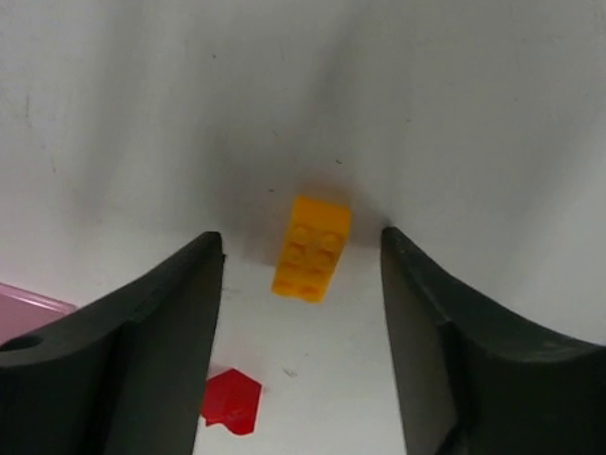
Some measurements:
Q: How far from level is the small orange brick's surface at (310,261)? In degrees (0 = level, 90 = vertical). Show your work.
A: Normal (right, down, forward): [-0.14, 0.67, -0.73]
Up: [-0.11, 0.71, -0.69]
Result: 4°
